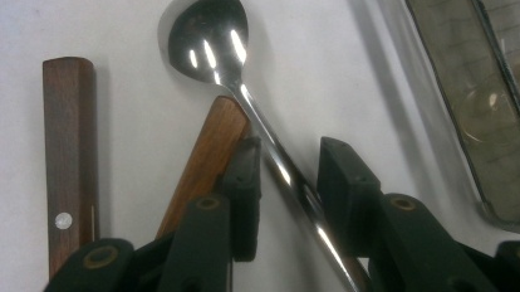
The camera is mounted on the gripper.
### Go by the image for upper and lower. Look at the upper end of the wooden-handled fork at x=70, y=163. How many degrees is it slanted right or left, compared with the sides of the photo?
1 deg left

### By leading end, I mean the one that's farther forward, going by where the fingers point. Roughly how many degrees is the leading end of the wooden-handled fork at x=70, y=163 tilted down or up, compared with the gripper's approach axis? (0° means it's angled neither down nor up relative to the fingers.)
65 deg up

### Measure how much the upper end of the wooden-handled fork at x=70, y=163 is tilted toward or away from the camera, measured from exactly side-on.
5 deg away

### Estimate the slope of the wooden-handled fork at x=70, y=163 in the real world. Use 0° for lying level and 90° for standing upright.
0 deg

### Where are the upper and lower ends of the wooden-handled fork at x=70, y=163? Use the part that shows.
x=69, y=56 and x=72, y=273

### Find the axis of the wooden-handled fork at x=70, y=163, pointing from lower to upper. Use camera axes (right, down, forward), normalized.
(-0.09, -0.99, 0.10)

